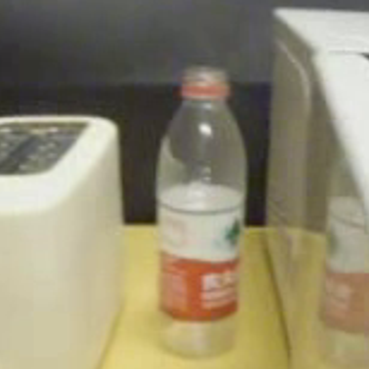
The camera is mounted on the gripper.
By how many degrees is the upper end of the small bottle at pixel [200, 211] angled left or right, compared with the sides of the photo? 1° right
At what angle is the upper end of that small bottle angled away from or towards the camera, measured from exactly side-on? 8° towards
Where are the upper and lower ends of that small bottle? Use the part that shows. [203, 68] and [198, 355]
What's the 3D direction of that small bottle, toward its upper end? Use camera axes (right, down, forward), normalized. x=0.01, y=-1.00, z=-0.09
